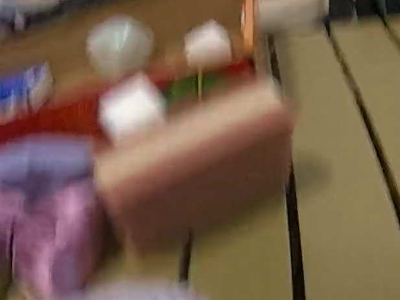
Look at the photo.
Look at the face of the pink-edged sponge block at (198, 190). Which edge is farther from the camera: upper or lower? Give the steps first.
Normal (right, down, forward): x=0.42, y=0.70, z=-0.58
Result: The lower edge
